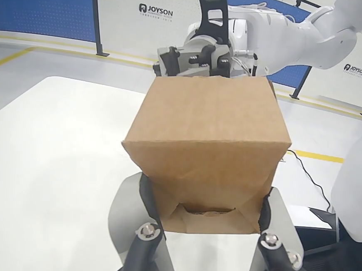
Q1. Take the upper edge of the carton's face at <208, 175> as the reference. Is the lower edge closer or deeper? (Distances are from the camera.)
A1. deeper

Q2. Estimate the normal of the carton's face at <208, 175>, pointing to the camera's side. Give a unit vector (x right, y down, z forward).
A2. x=-0.14, y=0.59, z=-0.80

